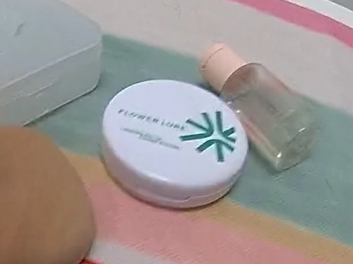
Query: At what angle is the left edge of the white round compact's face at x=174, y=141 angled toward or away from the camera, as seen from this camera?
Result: 14° toward the camera
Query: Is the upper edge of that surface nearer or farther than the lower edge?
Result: Farther
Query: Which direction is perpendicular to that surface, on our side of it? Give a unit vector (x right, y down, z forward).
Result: x=0.19, y=-0.66, z=-0.73
